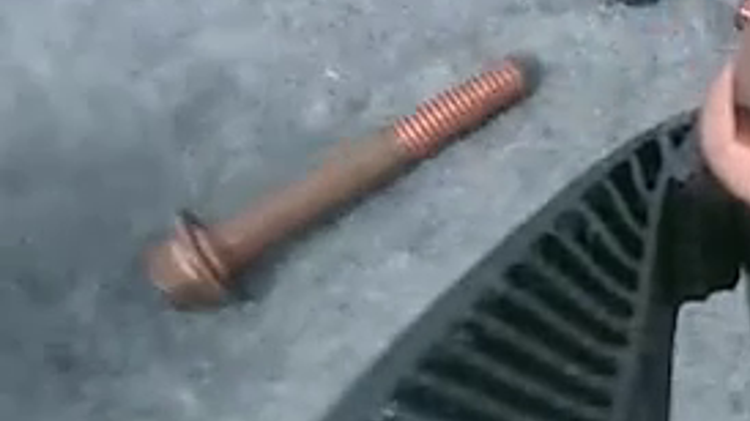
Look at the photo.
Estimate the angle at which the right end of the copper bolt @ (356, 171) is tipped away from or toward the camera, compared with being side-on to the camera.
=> toward by 3°
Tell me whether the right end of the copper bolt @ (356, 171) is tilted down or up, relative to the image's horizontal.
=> up
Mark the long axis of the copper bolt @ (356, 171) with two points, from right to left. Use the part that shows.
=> (532, 66) and (157, 290)
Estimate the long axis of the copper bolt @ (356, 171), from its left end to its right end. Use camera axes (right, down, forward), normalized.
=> [0.85, -0.53, -0.05]
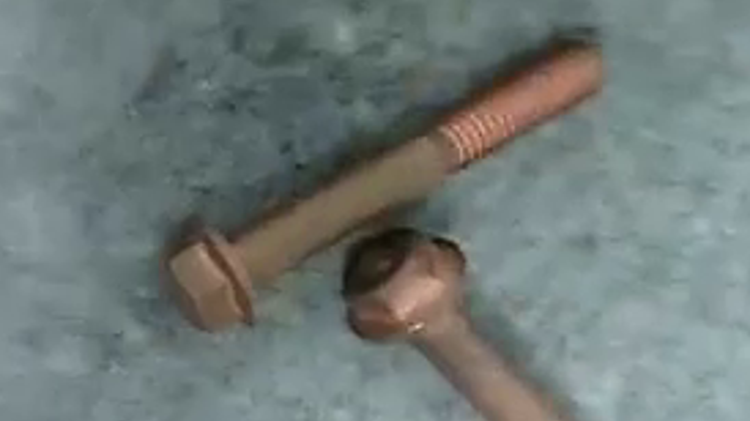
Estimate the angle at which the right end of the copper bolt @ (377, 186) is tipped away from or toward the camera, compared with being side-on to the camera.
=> away by 19°
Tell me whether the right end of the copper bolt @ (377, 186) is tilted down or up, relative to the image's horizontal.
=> up
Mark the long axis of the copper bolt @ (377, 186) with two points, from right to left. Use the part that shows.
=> (602, 56) and (177, 301)
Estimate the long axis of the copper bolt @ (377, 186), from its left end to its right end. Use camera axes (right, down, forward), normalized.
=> [0.82, -0.49, 0.30]
